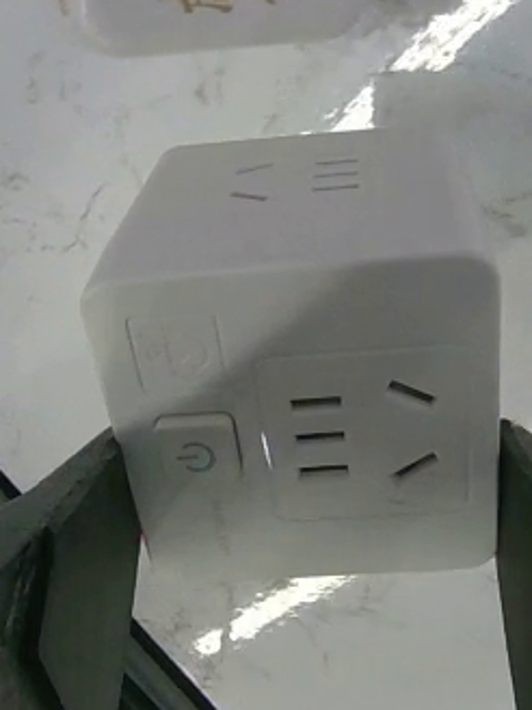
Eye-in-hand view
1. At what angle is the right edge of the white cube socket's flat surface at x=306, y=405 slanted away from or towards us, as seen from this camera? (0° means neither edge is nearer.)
0 degrees
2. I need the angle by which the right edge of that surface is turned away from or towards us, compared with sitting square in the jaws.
away by 1 degree
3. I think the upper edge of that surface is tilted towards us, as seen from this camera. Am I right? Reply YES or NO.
YES
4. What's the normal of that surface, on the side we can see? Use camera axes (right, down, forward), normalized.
(-0.05, 0.46, -0.89)
